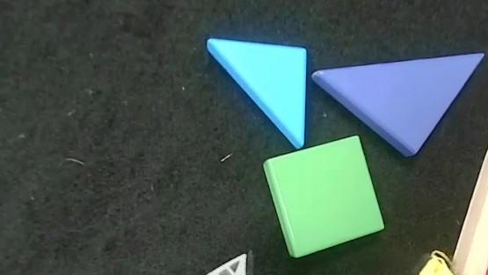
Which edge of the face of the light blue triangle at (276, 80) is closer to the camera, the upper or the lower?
the lower edge
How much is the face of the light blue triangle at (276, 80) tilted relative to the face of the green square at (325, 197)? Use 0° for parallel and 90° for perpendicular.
2°
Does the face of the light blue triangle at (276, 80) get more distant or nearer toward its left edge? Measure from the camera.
nearer
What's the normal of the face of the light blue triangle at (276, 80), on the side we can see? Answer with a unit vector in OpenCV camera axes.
x=0.07, y=-0.15, z=-0.99
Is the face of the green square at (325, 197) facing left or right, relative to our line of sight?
right
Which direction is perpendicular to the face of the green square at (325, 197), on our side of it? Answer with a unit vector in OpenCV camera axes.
x=0.09, y=-0.17, z=-0.98
